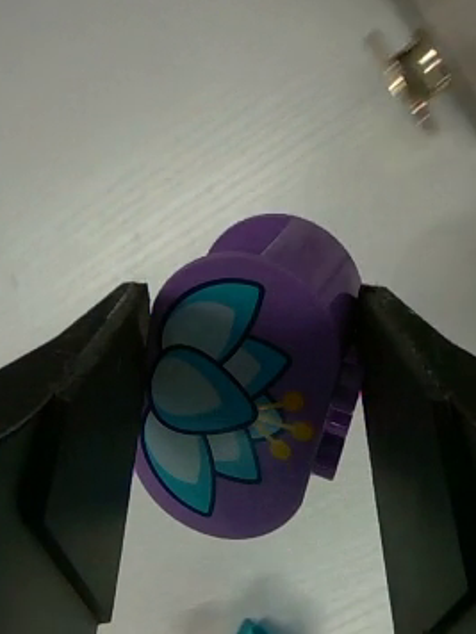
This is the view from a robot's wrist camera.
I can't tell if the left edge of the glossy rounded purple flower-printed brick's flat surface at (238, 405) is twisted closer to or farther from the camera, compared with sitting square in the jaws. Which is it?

farther from the camera

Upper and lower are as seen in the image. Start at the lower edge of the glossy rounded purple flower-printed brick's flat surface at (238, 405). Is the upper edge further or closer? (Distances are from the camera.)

closer

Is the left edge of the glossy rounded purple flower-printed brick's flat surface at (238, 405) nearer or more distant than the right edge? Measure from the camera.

more distant

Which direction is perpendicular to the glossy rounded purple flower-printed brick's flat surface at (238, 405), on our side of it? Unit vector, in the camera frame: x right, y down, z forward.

x=-0.30, y=0.36, z=-0.89

